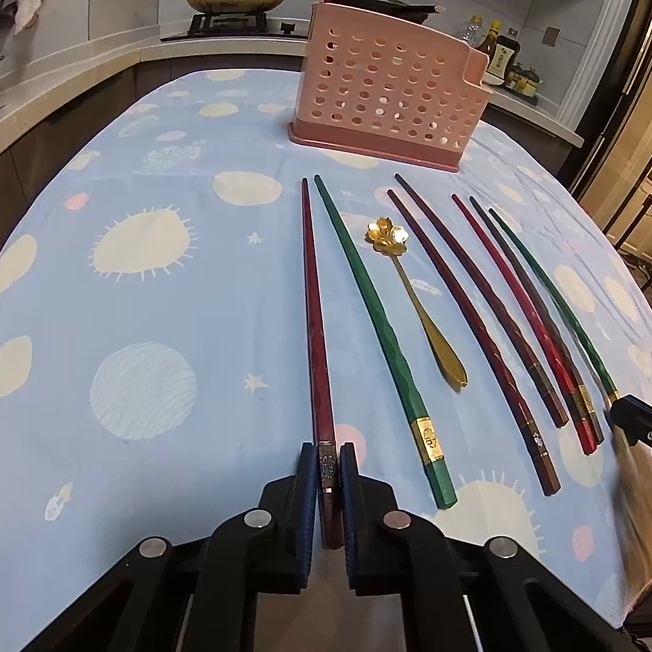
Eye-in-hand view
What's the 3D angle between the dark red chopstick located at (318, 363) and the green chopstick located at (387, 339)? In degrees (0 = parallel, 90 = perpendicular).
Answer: 10°
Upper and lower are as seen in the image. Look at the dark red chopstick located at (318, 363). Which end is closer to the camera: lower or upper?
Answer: The lower end
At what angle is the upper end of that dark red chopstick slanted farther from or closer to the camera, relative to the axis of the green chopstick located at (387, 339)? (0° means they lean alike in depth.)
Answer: 4° farther from the camera
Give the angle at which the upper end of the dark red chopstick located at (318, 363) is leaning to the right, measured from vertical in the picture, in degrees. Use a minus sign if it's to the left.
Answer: -5
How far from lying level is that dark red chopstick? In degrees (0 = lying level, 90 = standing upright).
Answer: 2°
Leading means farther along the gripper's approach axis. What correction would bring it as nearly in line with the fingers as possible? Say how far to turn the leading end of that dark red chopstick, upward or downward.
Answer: Turn it 42° downward
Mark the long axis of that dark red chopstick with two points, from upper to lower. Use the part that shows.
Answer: (303, 178) and (335, 548)
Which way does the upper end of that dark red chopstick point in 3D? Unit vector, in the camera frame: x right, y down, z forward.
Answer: (-0.08, -0.78, 0.62)
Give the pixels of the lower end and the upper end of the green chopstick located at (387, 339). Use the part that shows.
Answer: (449, 507) and (314, 175)
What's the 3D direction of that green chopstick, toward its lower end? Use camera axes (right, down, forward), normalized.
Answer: (0.24, 0.79, -0.57)
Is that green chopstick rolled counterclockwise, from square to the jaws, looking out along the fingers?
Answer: Yep
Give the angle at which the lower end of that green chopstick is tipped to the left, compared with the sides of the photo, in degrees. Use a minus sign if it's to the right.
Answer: -22
